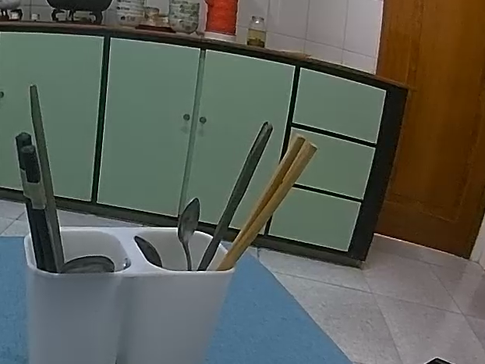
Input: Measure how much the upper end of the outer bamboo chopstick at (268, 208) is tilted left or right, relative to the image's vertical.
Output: 36° right
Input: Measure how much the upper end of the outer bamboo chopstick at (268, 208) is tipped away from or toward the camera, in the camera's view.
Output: 21° toward the camera
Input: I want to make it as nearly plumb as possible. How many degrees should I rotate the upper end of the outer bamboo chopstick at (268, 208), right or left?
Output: turn it 22° left
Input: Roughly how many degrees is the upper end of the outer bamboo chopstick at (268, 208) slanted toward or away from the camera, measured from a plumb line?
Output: 4° toward the camera
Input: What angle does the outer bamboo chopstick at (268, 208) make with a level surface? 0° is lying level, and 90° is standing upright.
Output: 68°
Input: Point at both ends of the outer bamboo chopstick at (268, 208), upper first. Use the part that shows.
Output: (313, 144) and (220, 271)
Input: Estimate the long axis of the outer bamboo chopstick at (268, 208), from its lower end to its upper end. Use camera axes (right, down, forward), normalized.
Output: (0.54, -0.77, -0.34)
